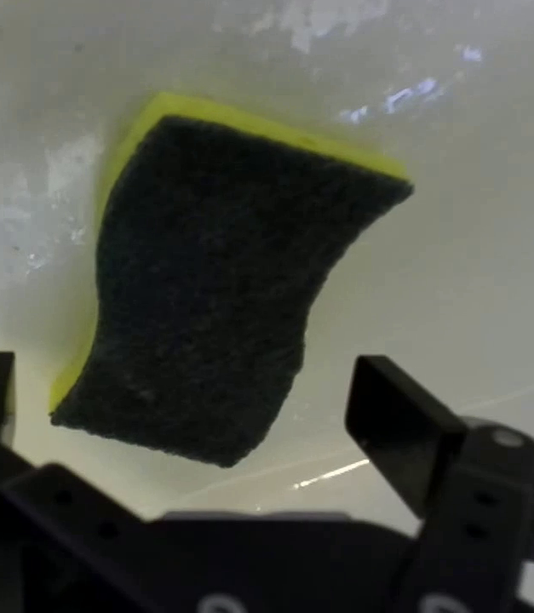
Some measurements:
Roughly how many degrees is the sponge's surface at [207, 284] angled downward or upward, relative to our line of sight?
33° down

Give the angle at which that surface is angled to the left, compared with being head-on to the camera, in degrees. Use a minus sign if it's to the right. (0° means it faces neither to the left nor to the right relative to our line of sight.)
-10

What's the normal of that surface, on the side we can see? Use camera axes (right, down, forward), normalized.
[0.22, 0.57, -0.79]

